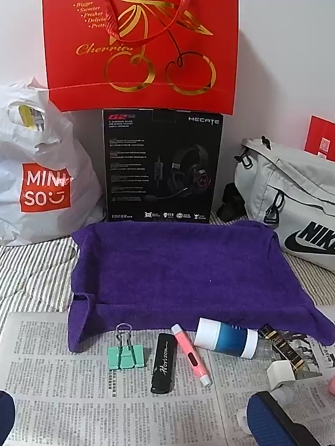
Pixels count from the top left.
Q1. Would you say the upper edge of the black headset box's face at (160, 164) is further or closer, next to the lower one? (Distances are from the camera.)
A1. closer

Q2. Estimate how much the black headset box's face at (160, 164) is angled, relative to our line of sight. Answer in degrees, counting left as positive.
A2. -6

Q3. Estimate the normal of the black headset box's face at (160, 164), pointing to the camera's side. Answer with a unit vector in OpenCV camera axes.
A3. (0.12, 0.49, -0.87)

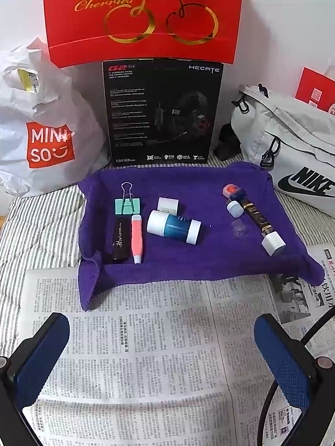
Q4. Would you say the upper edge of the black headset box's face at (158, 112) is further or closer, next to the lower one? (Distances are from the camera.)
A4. closer

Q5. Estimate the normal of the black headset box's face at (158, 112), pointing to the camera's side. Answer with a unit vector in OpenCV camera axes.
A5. (0.12, 0.75, -0.65)

